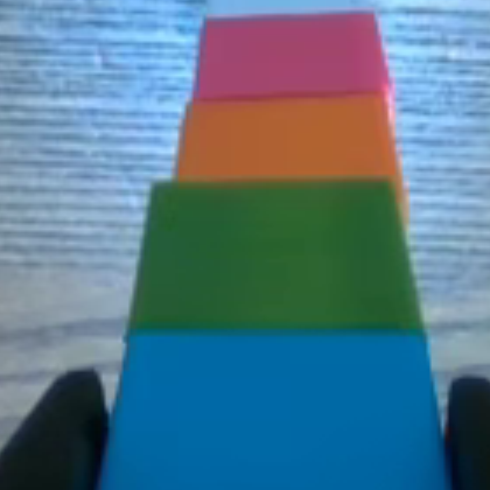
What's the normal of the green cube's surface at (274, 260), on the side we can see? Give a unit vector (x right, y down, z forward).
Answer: [-0.03, -0.83, -0.56]
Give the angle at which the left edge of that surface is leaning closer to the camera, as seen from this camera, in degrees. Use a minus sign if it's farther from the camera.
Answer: -2
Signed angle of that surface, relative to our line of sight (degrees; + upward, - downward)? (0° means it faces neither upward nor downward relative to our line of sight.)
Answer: 55
